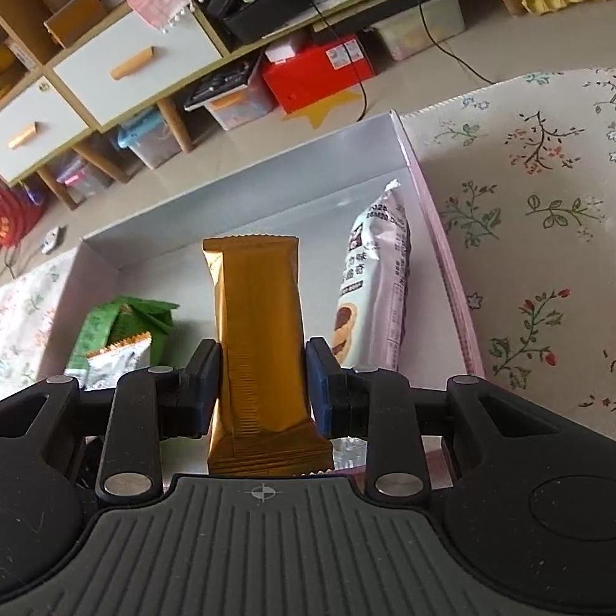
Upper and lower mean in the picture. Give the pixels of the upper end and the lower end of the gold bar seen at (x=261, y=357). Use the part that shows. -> (x=254, y=234) and (x=268, y=478)
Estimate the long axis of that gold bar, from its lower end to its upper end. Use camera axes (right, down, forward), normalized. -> x=-0.10, y=-0.92, z=0.38
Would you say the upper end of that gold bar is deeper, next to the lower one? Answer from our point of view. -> Yes.
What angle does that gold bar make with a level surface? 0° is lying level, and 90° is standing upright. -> 12 degrees.
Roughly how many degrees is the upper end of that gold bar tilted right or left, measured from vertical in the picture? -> Left by 3 degrees.
